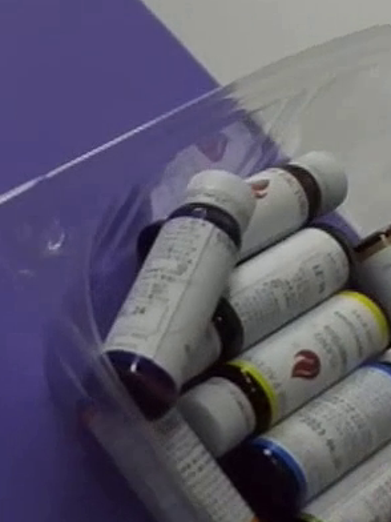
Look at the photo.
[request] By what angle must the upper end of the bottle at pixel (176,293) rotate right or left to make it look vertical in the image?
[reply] turn it left by 24 degrees
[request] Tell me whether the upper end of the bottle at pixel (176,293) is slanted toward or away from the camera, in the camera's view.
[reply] away
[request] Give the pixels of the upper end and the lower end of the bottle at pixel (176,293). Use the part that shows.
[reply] (230,173) and (125,409)
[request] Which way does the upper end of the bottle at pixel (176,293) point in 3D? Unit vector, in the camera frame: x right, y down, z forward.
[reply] x=0.31, y=-0.75, z=0.58
